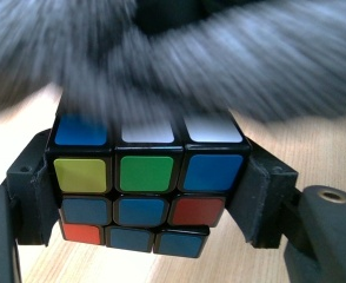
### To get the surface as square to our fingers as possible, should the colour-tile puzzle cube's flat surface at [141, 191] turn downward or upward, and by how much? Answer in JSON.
{"turn": "up", "degrees": 14}

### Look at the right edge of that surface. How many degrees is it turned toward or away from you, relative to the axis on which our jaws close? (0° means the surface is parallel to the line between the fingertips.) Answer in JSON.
{"direction": "toward", "degrees": 2}

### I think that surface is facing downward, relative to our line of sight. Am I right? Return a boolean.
true

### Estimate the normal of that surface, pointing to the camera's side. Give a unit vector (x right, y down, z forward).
x=0.17, y=0.52, z=-0.84

